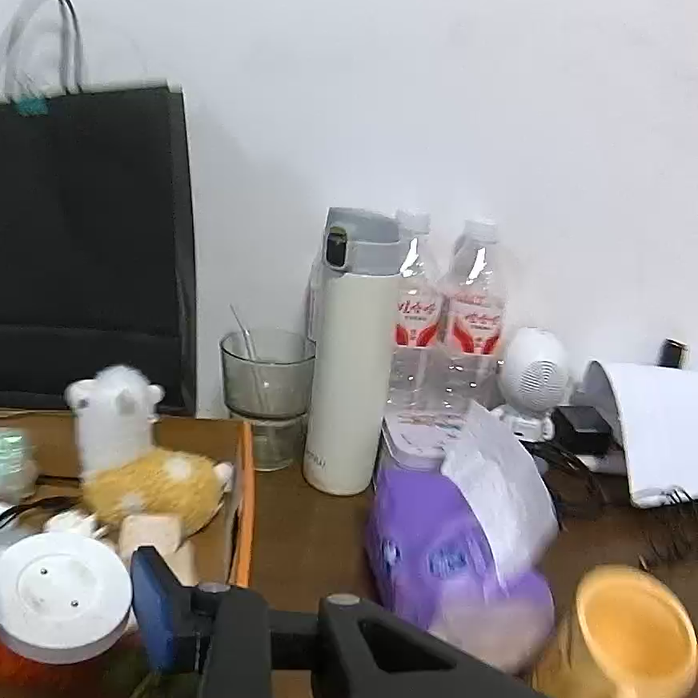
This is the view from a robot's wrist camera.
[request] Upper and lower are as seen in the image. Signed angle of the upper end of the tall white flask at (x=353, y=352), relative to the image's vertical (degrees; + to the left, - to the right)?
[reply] -7
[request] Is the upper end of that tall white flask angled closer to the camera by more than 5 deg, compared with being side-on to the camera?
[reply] yes
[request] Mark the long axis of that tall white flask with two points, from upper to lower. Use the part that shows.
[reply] (x=364, y=210) and (x=331, y=494)
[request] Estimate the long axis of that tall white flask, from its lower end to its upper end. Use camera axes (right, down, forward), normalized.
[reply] [0.12, -0.92, -0.36]
